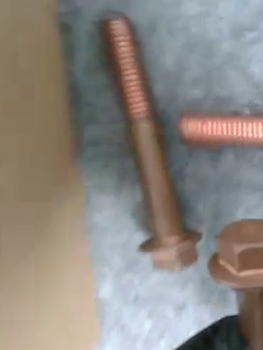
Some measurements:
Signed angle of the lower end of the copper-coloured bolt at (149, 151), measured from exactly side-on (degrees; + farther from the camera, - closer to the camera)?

3

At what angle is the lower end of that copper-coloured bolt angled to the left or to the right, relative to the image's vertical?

right by 14°

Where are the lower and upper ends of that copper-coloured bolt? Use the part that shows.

(178, 269) and (116, 15)

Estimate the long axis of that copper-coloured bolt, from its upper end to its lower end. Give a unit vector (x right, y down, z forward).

[0.22, 0.97, 0.09]

